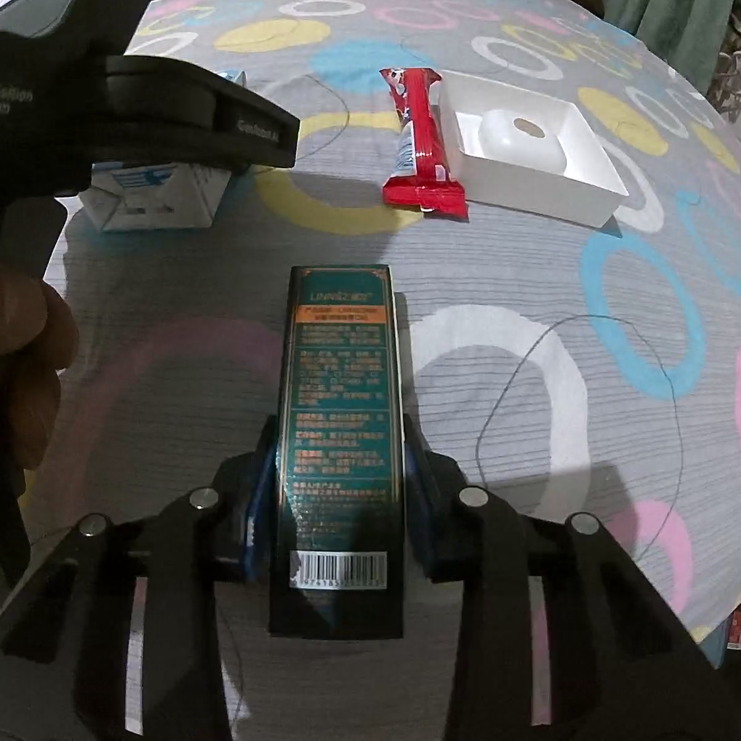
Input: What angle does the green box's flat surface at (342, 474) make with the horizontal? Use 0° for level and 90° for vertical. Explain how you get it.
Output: Normal (right, down, forward): [0.09, -0.43, -0.90]
Up: [0.10, -0.35, -0.93]
Result: 5 degrees
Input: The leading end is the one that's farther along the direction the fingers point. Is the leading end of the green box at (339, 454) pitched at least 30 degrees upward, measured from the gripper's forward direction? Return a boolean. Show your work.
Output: Ends: upper (339, 265); lower (338, 640)
Axis, lower to upper (right, down, forward): [-0.04, -0.90, 0.44]
Fingers: [-0.08, -0.34, 0.94]
Result: true
